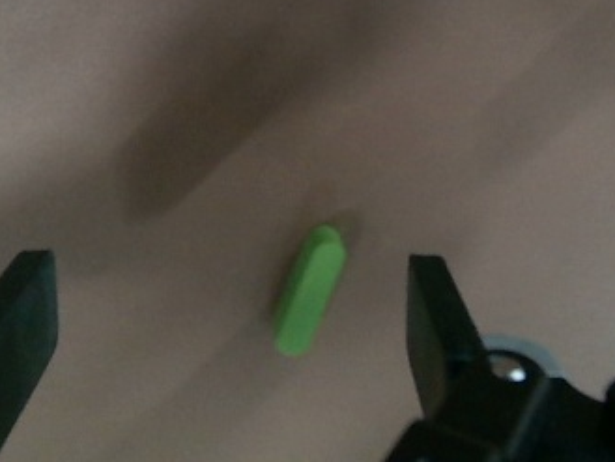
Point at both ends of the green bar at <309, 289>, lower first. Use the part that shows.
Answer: <283, 354> and <334, 227>
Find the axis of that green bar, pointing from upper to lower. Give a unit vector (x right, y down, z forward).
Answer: x=-0.36, y=0.87, z=0.34
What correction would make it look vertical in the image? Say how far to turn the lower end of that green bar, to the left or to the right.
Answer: Turn it to the right by 22 degrees.
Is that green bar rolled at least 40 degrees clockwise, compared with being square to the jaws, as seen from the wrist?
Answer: No.
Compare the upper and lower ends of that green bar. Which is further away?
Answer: The lower end.
